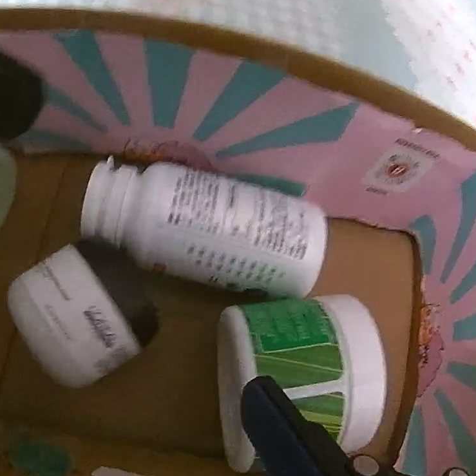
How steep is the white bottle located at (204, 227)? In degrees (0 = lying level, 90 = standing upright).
5 degrees
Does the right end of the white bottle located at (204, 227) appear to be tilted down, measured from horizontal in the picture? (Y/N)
Y
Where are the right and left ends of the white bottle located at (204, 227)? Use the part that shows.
(324, 256) and (83, 202)
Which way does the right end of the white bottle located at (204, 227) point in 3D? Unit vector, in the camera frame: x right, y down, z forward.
[0.97, 0.21, 0.07]
